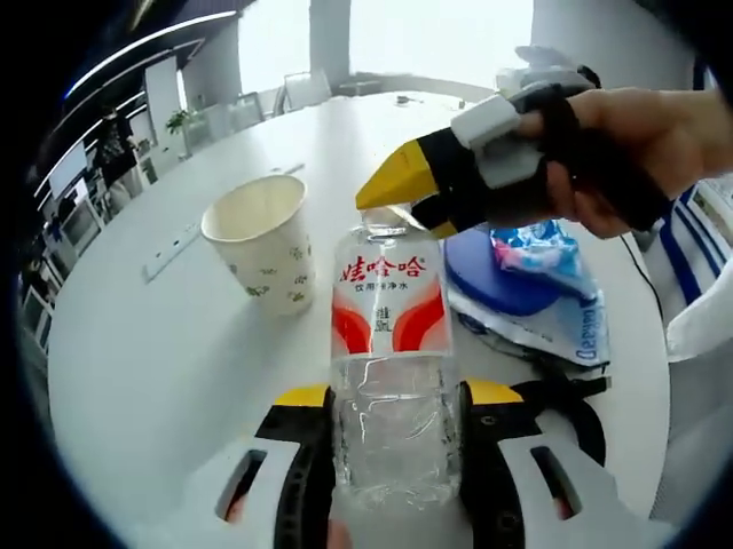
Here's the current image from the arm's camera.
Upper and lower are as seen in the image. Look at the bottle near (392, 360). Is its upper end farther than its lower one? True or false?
True
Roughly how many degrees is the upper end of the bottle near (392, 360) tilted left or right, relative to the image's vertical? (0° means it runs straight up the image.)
Left by 3 degrees
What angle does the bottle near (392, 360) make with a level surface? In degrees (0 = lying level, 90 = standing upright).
14 degrees
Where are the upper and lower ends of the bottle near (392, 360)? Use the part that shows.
(384, 208) and (401, 509)
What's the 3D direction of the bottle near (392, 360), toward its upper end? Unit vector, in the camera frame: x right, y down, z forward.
(-0.01, -0.88, 0.47)
